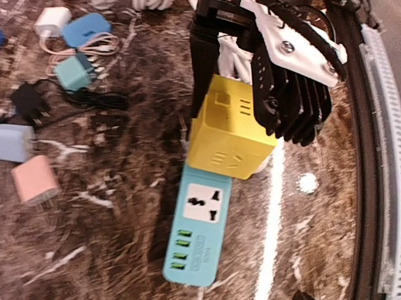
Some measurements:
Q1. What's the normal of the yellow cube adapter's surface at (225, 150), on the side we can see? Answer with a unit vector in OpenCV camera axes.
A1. [-0.10, 0.82, -0.56]

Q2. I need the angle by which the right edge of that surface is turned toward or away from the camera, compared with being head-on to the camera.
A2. toward by 6°

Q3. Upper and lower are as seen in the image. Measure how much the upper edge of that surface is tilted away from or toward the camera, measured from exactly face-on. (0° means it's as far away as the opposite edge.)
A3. toward by 56°

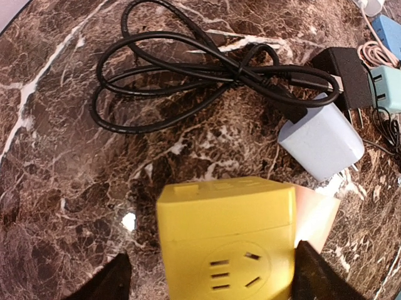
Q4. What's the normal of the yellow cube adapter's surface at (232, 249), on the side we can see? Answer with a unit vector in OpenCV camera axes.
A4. [0.11, -0.02, -0.99]

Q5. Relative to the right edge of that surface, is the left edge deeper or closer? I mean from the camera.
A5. closer

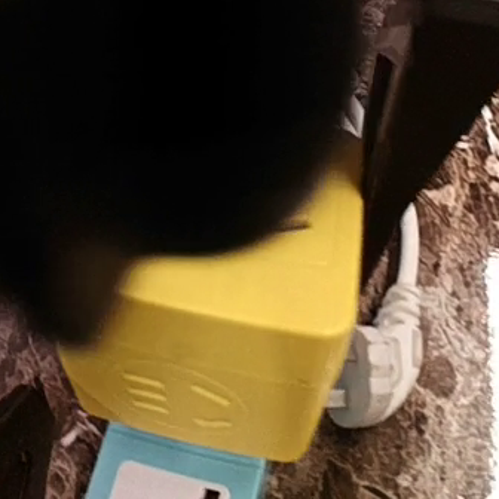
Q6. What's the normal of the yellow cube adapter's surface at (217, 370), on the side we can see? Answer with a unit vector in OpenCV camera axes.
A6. [-0.20, 0.71, -0.68]

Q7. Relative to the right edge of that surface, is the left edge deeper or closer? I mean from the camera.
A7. deeper

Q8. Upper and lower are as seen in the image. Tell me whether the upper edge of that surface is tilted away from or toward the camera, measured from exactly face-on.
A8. toward

